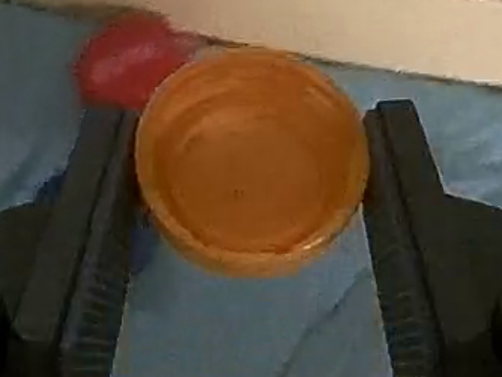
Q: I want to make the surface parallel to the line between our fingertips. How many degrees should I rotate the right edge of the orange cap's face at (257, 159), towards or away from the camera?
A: turn it away from the camera by 7°
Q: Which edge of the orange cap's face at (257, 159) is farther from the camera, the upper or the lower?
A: the upper edge
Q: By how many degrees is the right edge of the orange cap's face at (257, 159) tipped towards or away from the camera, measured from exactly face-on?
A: towards the camera by 7°
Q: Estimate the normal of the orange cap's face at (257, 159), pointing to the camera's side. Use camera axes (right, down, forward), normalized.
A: [-0.12, -0.19, -0.98]
